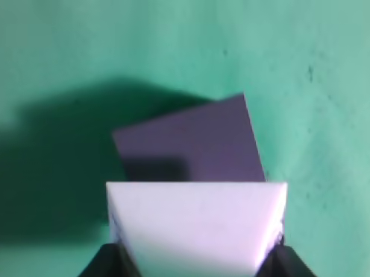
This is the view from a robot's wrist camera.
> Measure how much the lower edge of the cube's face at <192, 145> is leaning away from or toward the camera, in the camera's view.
away from the camera by 1°
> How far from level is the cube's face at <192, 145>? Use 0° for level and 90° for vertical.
4°
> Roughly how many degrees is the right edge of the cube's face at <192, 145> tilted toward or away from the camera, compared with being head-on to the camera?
away from the camera by 1°
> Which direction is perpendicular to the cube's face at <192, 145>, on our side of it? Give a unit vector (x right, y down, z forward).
[0.00, 0.00, -1.00]
